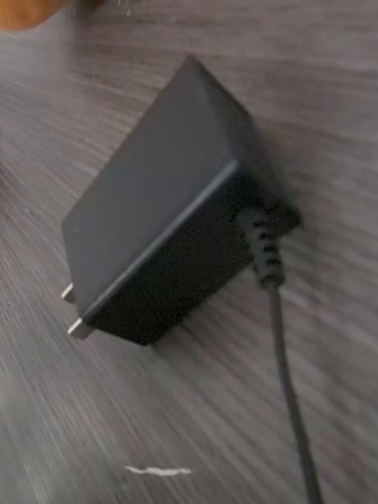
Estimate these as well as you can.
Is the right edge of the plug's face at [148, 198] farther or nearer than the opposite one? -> Nearer
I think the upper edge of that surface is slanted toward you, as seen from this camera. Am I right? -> No
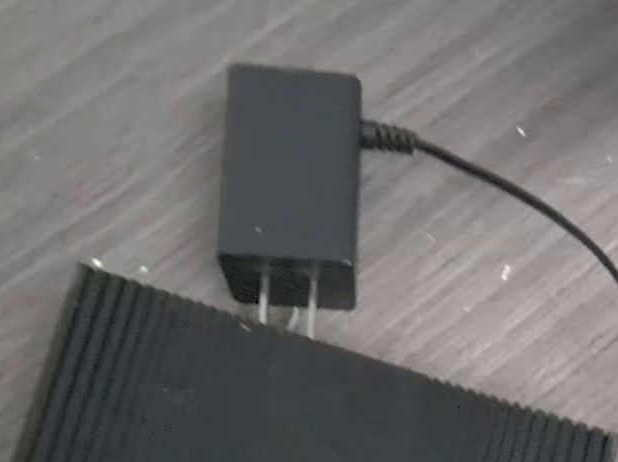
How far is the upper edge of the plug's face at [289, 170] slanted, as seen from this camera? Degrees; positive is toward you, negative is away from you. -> -37
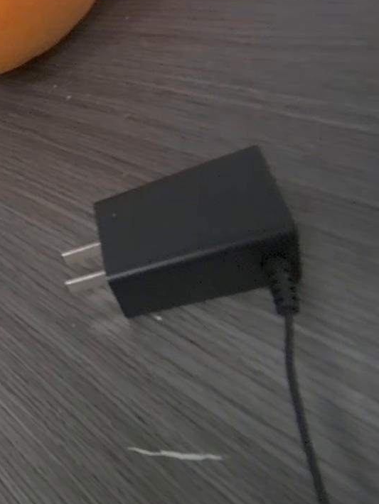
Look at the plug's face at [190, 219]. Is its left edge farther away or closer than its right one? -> Farther away
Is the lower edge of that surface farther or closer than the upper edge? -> Closer
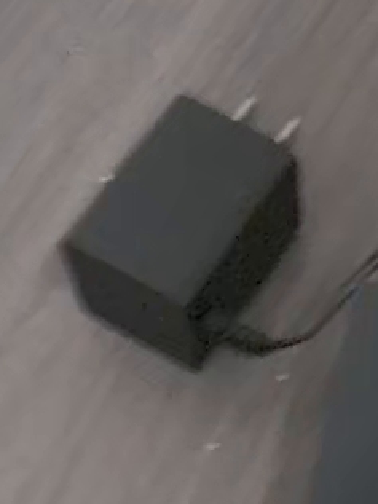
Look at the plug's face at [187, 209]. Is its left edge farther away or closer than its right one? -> Farther away
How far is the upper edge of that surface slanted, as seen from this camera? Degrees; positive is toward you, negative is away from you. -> -43
